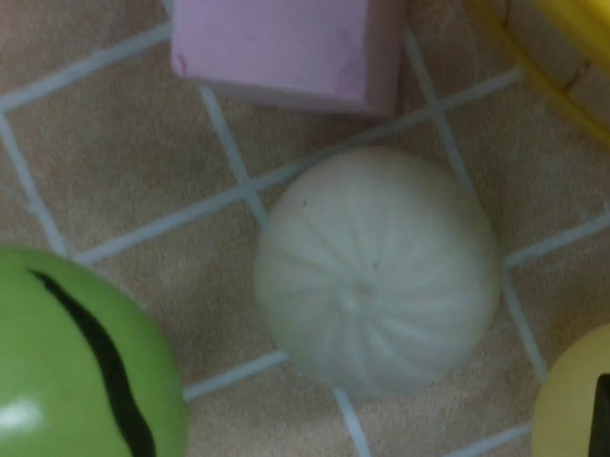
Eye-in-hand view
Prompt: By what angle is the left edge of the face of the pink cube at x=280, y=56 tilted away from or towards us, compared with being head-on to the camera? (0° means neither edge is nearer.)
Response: Away from us by 18°.

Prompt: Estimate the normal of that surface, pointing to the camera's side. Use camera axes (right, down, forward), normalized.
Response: [-0.28, 0.07, -0.96]

